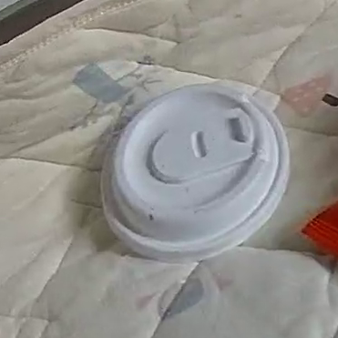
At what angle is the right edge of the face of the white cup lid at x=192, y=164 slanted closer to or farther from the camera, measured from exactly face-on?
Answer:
closer by 9°
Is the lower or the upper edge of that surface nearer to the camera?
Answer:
lower
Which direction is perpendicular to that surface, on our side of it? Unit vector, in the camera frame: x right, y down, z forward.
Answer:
(-0.17, -0.55, -0.82)
